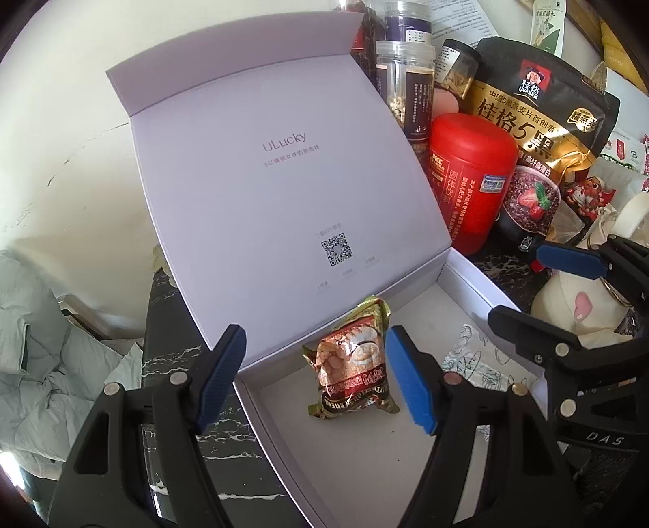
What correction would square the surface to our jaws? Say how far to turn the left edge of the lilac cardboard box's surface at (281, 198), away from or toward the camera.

turn it away from the camera by 14 degrees

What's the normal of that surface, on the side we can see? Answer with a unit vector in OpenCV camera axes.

x=0.28, y=-0.03, z=-0.96

